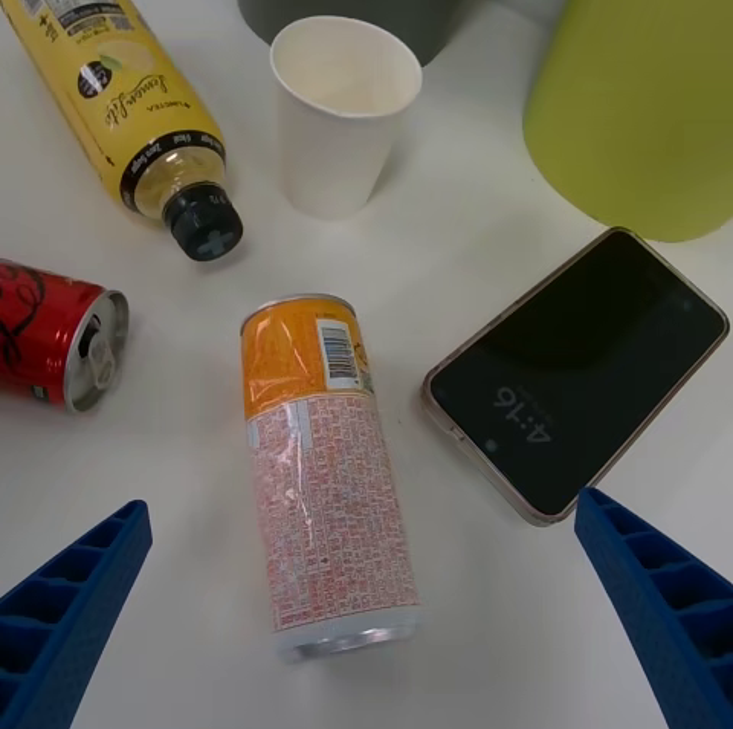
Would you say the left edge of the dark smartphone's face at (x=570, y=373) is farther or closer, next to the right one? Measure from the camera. Closer.
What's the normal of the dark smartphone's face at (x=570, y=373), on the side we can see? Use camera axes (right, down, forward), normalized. (0.19, -0.45, -0.88)
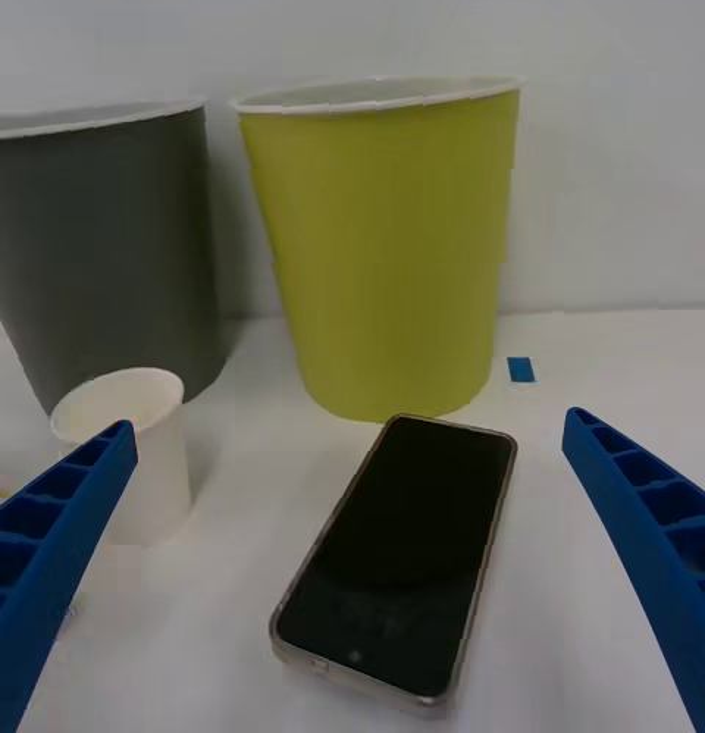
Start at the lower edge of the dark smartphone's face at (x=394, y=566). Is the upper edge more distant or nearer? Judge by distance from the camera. More distant.
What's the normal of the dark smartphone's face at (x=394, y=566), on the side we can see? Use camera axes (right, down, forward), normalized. (-0.07, -0.85, -0.52)
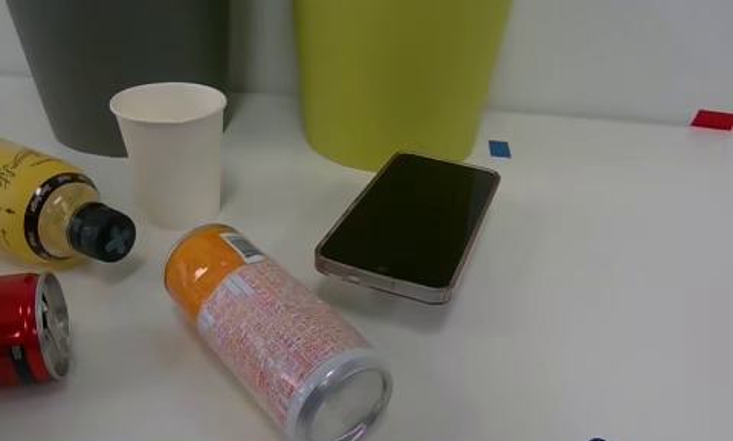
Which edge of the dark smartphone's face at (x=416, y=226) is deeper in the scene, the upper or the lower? The upper edge.
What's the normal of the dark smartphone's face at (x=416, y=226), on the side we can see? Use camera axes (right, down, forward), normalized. (0.07, -0.86, -0.50)
